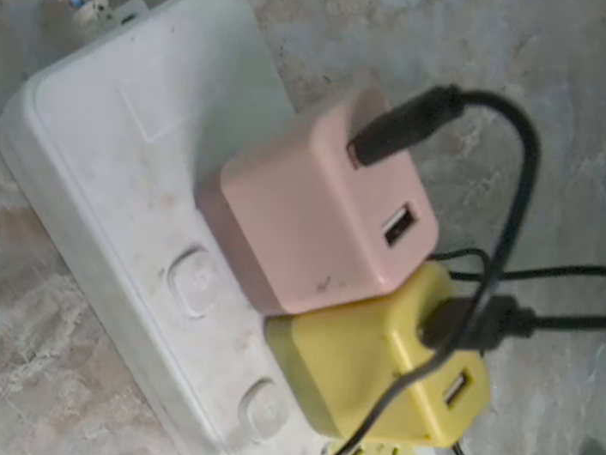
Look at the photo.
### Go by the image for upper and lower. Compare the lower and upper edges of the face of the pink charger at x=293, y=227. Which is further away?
lower

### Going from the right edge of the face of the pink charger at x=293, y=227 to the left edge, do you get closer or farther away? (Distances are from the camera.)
farther away

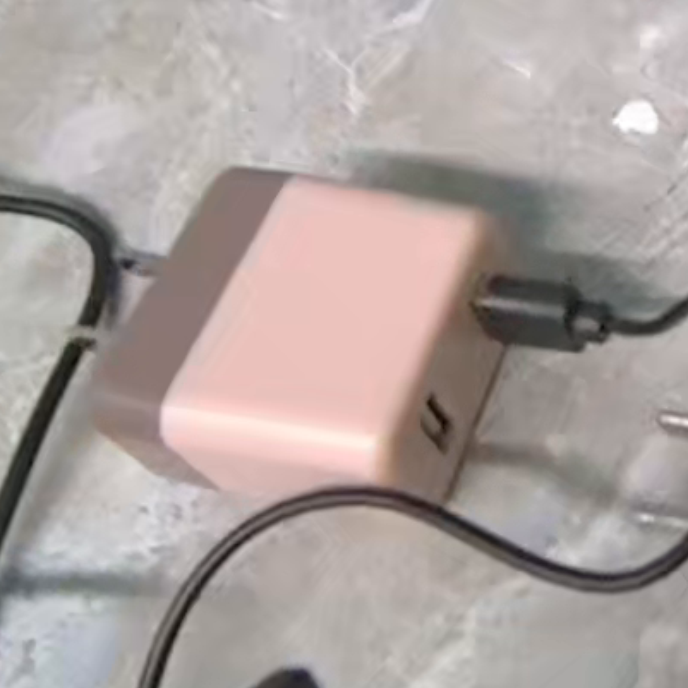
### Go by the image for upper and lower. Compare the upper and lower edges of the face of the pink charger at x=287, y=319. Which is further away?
upper

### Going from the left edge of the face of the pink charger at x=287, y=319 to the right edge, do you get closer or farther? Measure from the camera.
closer

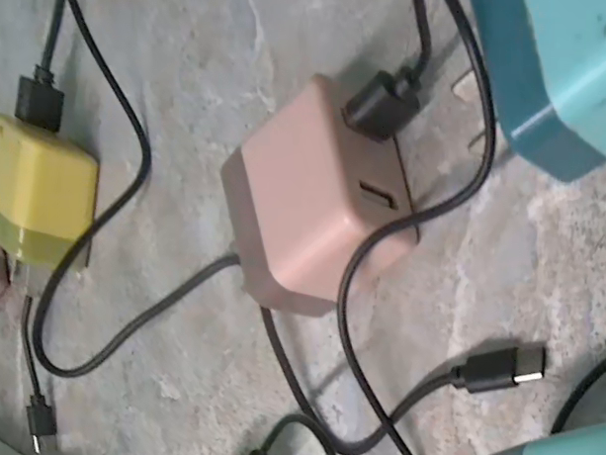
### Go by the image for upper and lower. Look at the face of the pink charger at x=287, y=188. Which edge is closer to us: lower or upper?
lower

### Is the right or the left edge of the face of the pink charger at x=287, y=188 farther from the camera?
left

